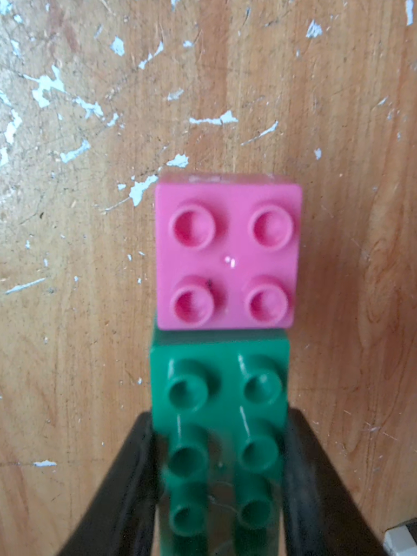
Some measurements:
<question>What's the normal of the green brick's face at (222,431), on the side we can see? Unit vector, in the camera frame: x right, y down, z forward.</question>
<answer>x=0.06, y=0.33, z=-0.94</answer>
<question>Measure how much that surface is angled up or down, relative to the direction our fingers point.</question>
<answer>15° up.</answer>
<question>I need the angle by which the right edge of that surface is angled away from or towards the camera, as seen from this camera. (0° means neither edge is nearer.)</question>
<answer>7° away from the camera.</answer>
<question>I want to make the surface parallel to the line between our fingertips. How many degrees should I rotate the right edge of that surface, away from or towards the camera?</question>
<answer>Turn it 6° towards the camera.</answer>
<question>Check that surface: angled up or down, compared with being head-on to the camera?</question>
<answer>Down.</answer>
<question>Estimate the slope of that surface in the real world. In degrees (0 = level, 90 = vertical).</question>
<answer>5°.</answer>
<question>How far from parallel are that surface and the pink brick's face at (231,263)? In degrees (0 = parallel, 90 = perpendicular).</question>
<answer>2°.</answer>
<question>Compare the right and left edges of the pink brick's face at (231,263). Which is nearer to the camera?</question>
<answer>The left edge.</answer>
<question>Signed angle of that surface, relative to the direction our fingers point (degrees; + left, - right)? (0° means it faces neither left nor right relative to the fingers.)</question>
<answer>-8</answer>
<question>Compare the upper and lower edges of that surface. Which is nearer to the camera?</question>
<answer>The upper edge.</answer>
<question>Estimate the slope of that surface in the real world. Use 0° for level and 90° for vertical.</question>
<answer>7°.</answer>
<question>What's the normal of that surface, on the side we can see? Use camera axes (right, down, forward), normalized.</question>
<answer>x=0.09, y=0.31, z=-0.95</answer>
